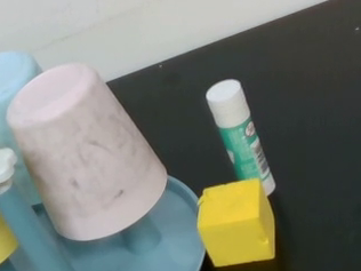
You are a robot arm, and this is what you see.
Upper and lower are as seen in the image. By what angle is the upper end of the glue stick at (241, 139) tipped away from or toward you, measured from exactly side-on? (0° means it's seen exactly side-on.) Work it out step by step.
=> Ends: upper (218, 82); lower (265, 195)
Axis, lower to upper (right, down, forward): (-0.37, -0.79, -0.49)
Result: 32° toward.
